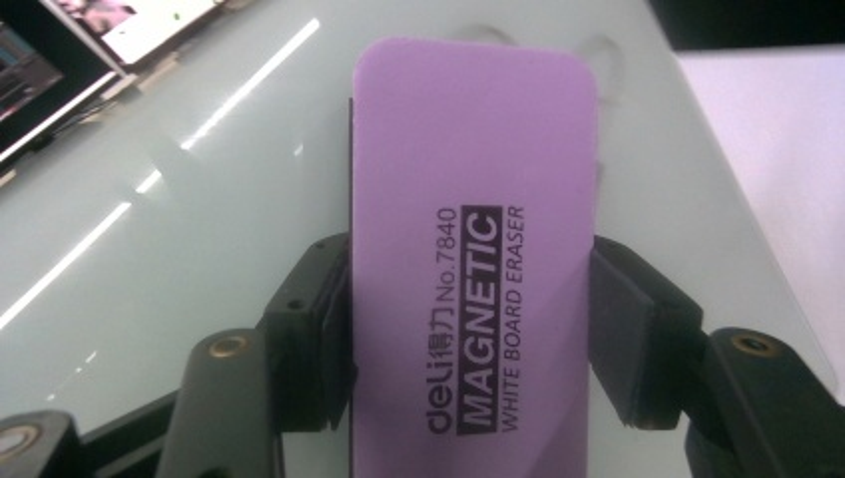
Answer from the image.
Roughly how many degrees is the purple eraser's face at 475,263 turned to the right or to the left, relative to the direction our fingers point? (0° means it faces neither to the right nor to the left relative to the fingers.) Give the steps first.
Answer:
Normal (right, down, forward): x=0.09, y=-0.01, z=-1.00
Fingers: x=0.00, y=-0.32, z=0.95
Result: right by 6 degrees
